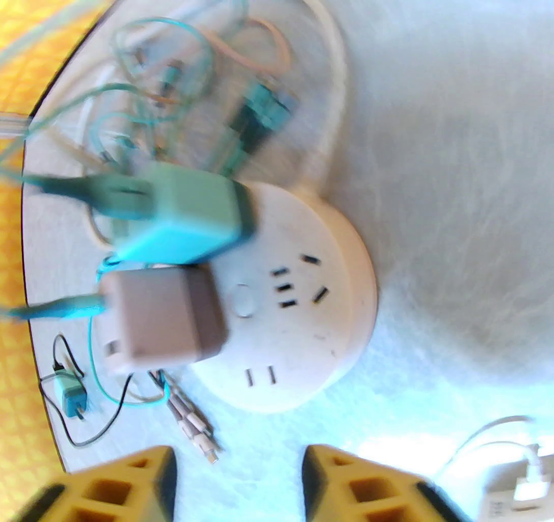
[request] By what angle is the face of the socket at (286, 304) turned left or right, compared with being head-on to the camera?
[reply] Left by 33°
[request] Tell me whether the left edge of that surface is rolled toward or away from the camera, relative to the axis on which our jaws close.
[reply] Away from the camera
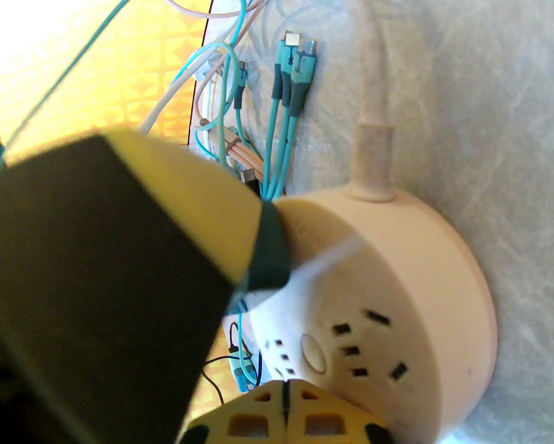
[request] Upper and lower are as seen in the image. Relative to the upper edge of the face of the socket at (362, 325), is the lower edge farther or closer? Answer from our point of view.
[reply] Farther
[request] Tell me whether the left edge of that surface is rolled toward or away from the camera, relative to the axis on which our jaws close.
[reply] Away from the camera
